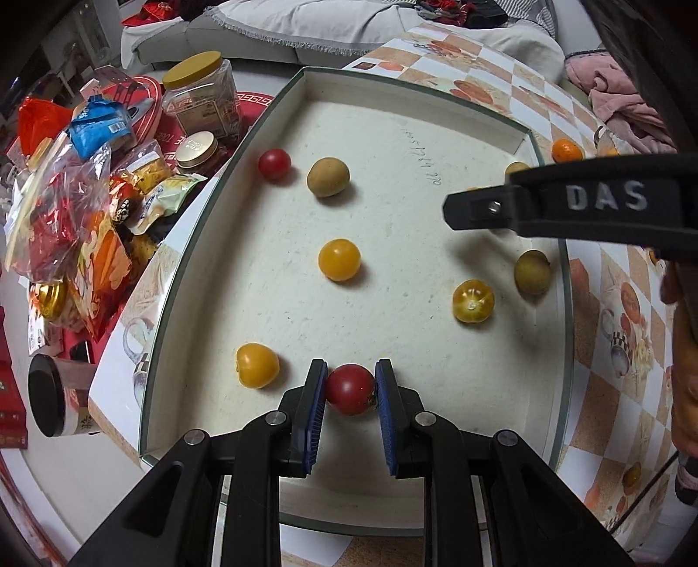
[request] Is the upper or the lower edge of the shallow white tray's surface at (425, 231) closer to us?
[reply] the lower edge
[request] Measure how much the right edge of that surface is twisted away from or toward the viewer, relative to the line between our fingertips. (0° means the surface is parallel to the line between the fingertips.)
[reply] 3 degrees away from the viewer
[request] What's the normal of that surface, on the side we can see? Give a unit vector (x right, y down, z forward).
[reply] [0.06, -0.33, -0.94]
